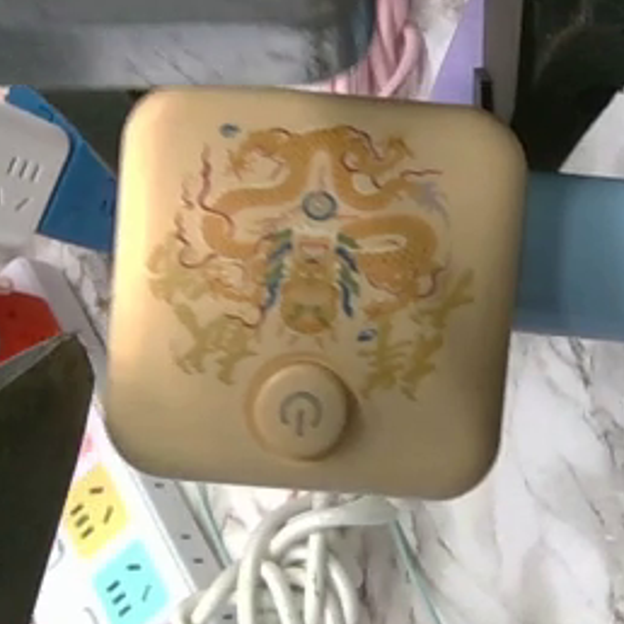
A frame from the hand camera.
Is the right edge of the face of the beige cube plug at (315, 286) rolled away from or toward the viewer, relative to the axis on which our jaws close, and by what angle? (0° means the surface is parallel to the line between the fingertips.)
Away by 1 deg
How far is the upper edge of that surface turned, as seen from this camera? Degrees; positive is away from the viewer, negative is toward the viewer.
-5
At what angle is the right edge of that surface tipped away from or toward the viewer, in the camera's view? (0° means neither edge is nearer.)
Toward by 5 deg
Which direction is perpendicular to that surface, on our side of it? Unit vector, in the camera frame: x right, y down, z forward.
[-0.08, 0.11, -0.99]
